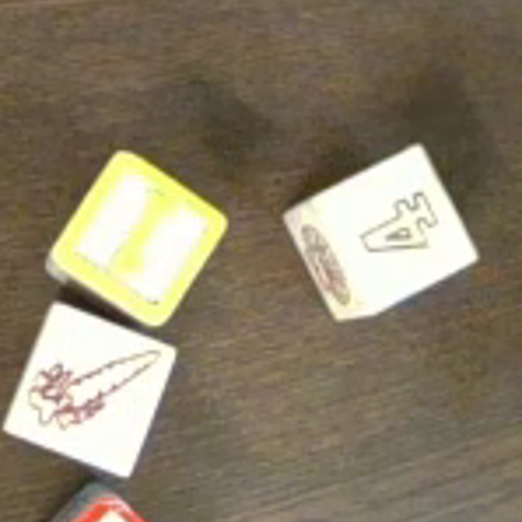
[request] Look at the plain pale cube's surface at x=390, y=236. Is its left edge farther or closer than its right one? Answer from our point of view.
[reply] closer
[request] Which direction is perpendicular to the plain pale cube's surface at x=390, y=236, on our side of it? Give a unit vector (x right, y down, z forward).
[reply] x=0.19, y=-0.08, z=-0.98
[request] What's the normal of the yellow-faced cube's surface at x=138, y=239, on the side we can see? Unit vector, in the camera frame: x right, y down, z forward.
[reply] x=0.22, y=-0.07, z=-0.97
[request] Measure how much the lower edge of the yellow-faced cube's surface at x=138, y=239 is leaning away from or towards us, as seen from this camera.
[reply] 5° towards
